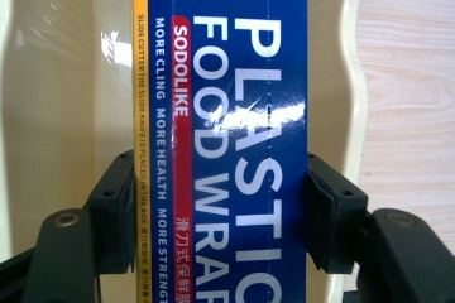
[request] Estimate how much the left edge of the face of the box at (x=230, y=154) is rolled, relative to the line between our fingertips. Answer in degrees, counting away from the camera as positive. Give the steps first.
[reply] Normal (right, down, forward): [0.21, 0.04, -0.98]
Line between the fingertips: [0.99, 0.00, 0.14]
Result: -4
